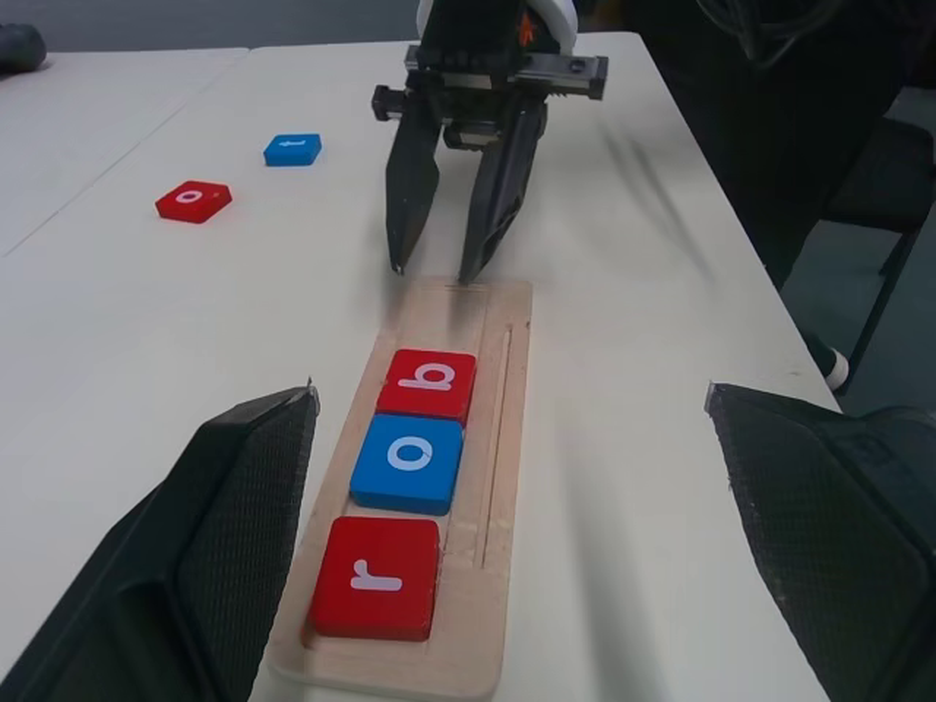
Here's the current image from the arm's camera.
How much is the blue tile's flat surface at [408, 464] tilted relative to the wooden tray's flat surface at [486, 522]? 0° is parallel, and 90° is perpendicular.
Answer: 0°
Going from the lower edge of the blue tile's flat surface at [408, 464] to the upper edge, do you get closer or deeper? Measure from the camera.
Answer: deeper
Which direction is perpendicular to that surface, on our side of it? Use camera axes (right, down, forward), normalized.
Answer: x=-0.02, y=-0.75, z=-0.67
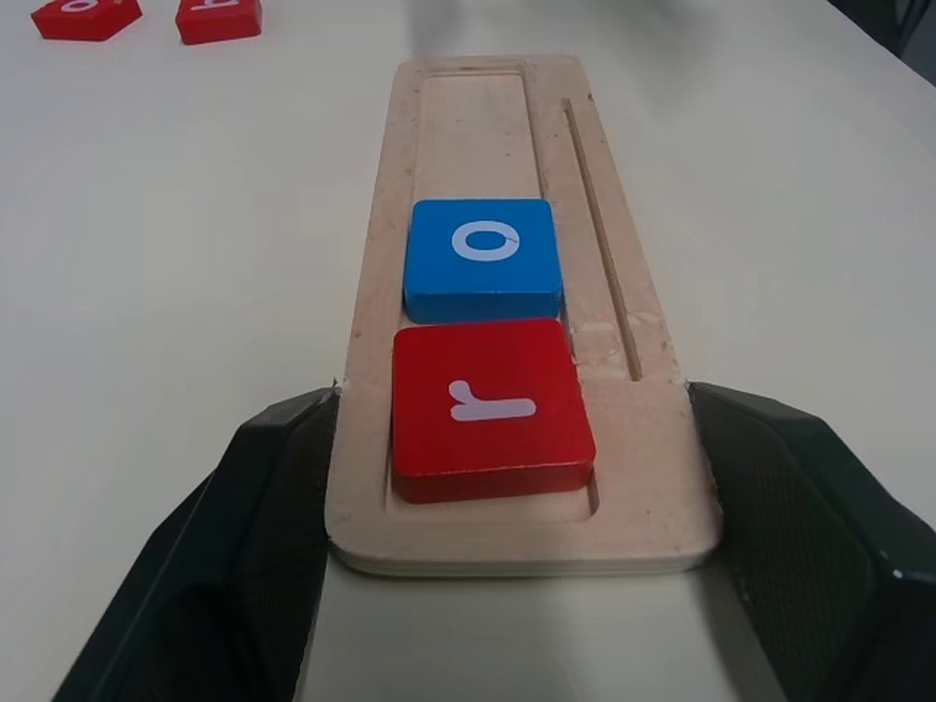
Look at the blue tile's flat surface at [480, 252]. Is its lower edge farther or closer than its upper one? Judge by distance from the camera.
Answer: closer
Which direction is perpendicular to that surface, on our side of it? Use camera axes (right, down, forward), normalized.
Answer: x=-0.03, y=-0.65, z=-0.76
